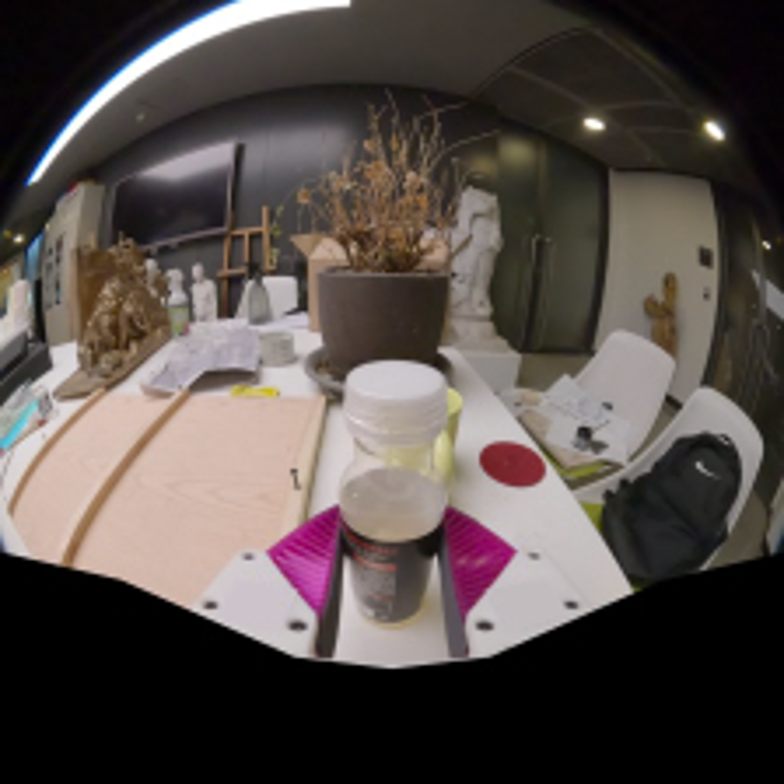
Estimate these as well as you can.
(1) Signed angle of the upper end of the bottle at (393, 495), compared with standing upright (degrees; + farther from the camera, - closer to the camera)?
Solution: 7
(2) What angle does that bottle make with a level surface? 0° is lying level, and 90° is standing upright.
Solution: 83°
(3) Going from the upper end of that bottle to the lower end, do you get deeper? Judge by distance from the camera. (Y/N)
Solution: Y
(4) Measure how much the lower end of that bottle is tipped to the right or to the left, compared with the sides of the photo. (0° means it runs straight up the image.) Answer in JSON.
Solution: {"direction": "left", "degrees": 2}
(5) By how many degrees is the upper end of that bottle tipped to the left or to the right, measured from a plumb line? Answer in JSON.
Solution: {"direction": "left", "degrees": 3}
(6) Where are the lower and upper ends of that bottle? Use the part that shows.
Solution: (388, 624) and (396, 362)
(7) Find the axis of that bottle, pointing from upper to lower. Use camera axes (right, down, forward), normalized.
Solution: (-0.02, 0.94, 0.33)
